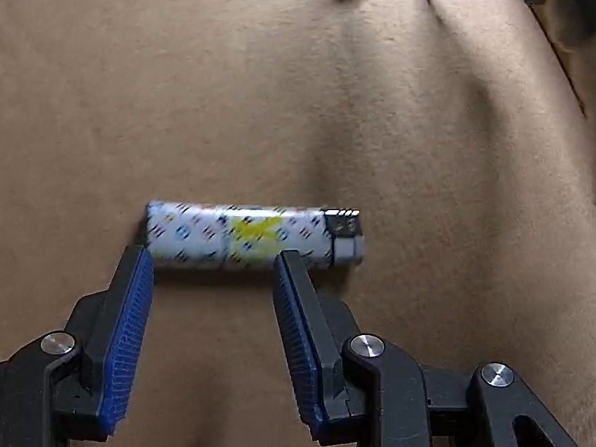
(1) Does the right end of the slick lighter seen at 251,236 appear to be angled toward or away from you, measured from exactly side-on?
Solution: Away.
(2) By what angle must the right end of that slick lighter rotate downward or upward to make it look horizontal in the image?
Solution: Turn it down by 1 degree.
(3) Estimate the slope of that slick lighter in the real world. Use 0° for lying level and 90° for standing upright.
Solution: 1 degree.
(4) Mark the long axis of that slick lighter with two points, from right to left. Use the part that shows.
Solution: 363,232 and 138,236
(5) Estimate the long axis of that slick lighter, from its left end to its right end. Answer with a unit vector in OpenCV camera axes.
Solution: (0.93, -0.02, 0.36)
